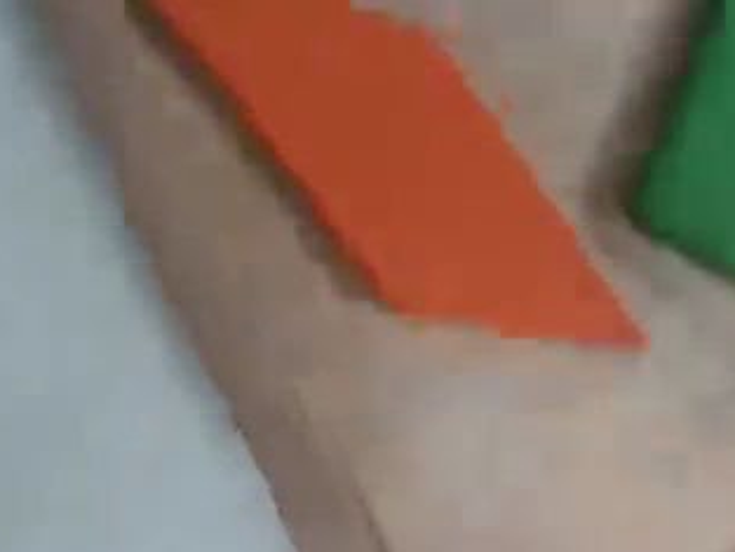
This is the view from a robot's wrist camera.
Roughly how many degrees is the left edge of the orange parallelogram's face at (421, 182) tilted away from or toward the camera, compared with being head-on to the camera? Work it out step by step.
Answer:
Normal (right, down, forward): (0.03, 0.03, -1.00)
Result: 4 degrees toward
